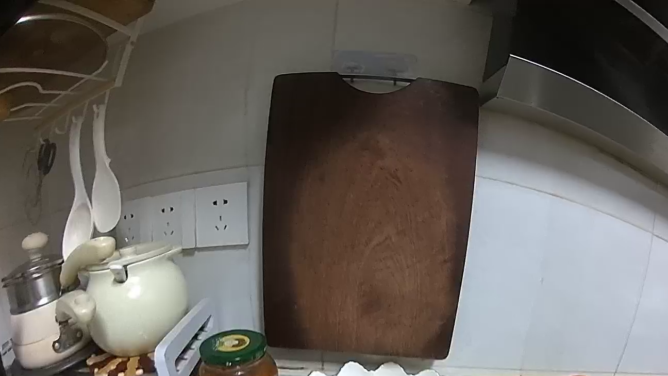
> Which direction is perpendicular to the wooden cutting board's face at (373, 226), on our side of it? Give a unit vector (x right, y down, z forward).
x=-0.11, y=-0.06, z=-0.99
